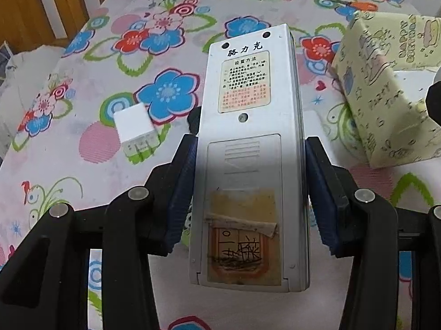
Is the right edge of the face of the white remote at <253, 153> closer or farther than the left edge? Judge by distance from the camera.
closer
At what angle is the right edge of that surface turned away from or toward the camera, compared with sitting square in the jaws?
toward by 20 deg
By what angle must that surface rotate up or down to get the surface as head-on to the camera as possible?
turn it down by 19 deg
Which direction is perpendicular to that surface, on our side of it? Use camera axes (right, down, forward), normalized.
[-0.42, -0.27, -0.87]
